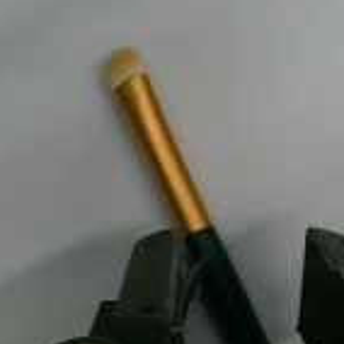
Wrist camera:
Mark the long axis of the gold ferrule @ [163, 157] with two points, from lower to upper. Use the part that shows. [196, 231] and [128, 79]
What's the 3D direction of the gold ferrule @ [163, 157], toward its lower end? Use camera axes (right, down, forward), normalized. [0.40, 0.91, -0.13]
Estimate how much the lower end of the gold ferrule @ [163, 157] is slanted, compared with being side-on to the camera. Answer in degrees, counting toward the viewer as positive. 10
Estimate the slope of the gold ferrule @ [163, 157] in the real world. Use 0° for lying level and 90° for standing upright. 2°
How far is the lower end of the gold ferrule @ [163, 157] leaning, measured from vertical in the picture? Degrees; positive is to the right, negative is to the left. 24
